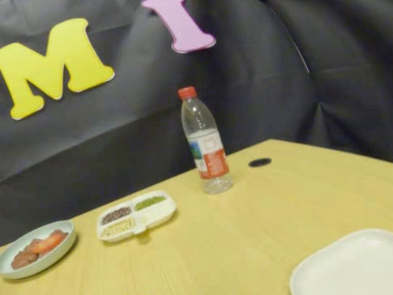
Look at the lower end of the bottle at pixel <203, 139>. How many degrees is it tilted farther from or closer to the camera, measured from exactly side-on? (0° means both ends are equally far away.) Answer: farther from the camera by 3°
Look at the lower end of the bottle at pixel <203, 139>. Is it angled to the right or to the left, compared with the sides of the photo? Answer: to the right
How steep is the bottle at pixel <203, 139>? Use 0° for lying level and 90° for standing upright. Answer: 80°
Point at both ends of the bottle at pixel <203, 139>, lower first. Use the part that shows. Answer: <219, 191> and <184, 87>
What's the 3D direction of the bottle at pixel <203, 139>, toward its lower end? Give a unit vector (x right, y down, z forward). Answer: [0.27, 0.96, 0.07]
